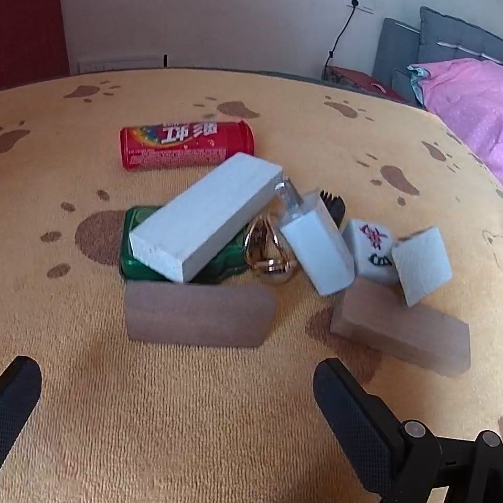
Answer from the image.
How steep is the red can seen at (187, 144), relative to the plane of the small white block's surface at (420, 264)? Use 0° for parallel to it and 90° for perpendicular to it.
2 degrees
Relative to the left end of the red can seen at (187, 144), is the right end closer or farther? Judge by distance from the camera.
farther
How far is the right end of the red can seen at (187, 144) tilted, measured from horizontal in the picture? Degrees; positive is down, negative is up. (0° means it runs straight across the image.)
-8
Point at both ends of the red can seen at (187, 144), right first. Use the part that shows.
(254, 137) and (120, 155)
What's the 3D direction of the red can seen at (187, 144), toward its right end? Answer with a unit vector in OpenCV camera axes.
[0.93, -0.18, 0.31]
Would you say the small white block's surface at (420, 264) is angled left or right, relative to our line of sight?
right
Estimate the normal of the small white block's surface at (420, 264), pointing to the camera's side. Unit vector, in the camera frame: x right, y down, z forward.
[0.26, -0.12, -0.96]
